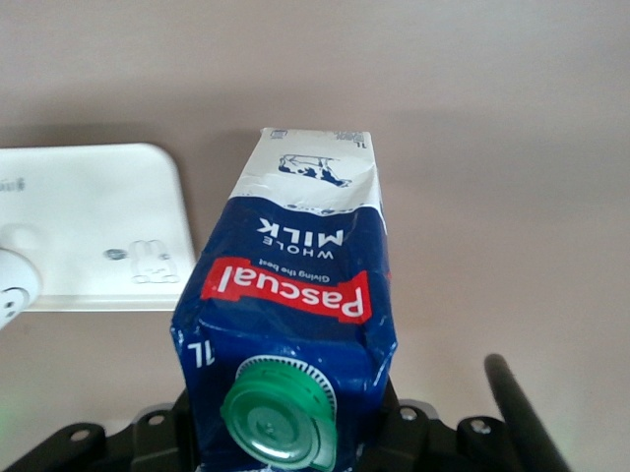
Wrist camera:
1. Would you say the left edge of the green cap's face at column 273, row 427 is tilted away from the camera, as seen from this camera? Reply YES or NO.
YES
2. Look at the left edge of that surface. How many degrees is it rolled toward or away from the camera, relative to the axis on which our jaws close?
10° away
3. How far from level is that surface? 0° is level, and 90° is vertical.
6°
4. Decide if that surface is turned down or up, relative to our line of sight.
down
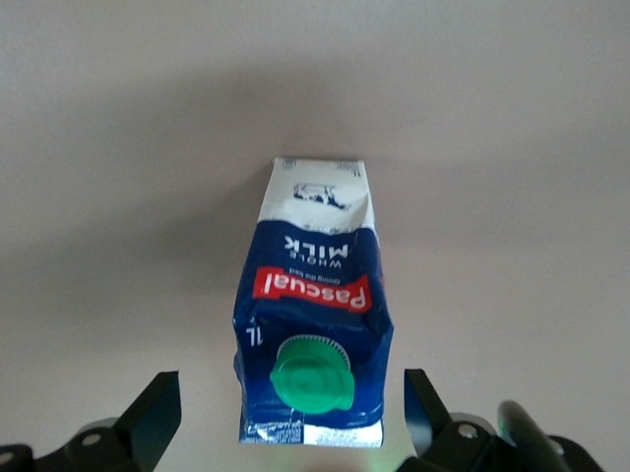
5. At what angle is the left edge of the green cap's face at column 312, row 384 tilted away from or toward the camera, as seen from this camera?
7° away
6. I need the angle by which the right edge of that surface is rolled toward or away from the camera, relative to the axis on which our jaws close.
5° toward
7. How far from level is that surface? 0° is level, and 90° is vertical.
12°
